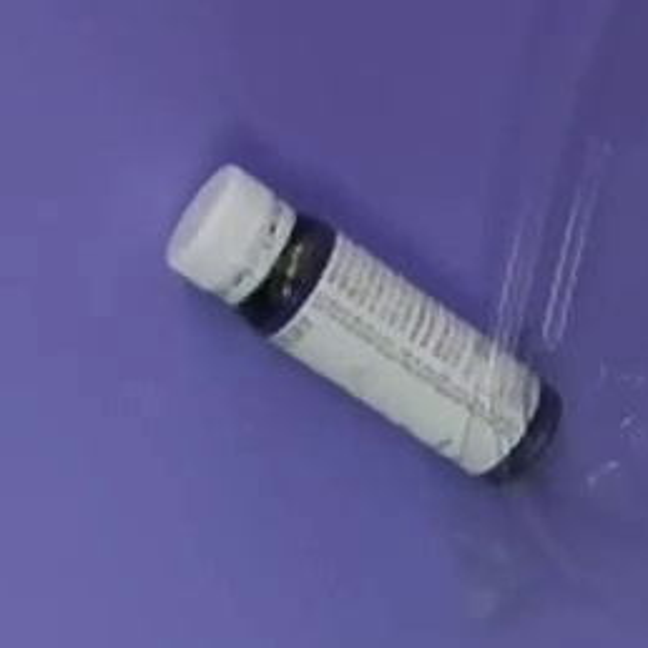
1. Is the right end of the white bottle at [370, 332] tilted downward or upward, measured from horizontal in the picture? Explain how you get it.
Ends: right [543, 452]; left [187, 206]
Result: downward
